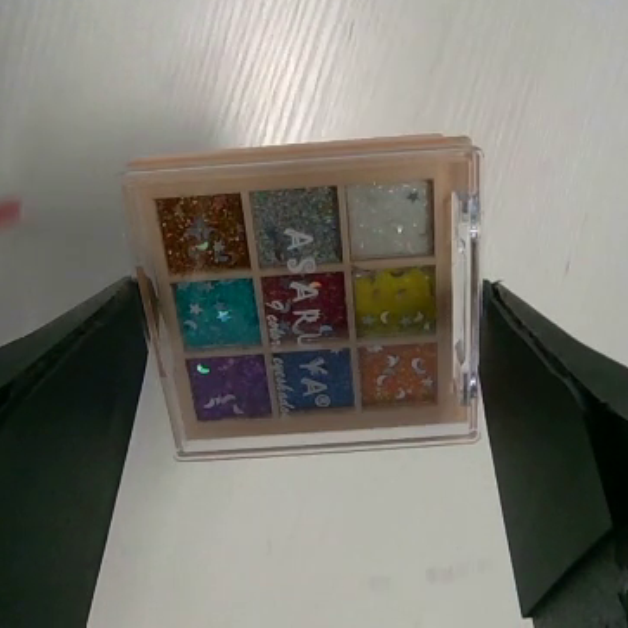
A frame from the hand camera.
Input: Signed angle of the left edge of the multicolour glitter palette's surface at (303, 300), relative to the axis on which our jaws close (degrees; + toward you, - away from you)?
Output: 2
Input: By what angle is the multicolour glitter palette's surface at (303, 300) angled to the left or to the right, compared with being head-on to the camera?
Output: 1 deg left.
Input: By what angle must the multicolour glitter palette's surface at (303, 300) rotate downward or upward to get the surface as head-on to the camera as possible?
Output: Turn it 25 deg up.
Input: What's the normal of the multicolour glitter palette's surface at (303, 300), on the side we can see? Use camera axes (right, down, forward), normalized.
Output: (-0.01, 0.44, -0.90)
